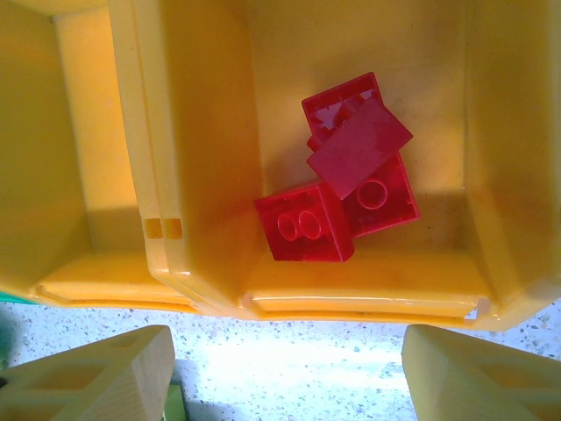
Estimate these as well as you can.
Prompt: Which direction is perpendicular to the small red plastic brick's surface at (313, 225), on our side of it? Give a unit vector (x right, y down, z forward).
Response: [-0.74, 0.33, -0.59]

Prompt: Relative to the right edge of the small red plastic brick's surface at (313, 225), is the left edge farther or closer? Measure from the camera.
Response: farther

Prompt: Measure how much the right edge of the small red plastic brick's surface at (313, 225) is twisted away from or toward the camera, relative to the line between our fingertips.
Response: 47° toward the camera

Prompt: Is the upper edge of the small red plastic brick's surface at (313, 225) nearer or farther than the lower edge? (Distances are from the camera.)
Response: nearer

